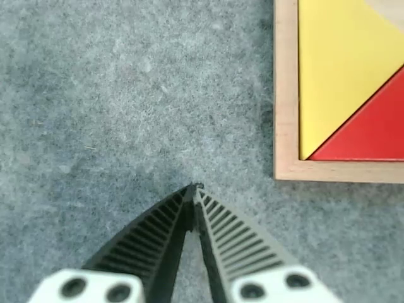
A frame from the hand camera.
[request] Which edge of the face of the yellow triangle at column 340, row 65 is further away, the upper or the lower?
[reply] upper
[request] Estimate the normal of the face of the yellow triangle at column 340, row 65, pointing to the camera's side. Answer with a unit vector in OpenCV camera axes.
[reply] (-0.16, -0.10, -0.98)
